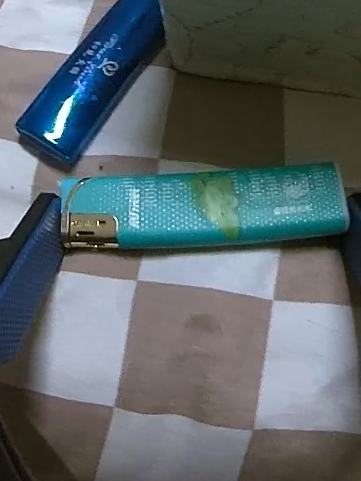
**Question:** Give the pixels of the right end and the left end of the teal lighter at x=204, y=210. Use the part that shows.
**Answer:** x=346, y=197 and x=60, y=214

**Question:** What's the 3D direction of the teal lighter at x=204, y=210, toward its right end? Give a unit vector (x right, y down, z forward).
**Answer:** [0.99, -0.05, -0.09]

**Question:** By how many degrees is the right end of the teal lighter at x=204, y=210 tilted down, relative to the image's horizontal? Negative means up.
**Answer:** -3

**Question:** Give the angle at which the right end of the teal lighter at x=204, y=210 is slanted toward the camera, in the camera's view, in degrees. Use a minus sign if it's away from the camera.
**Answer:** 2

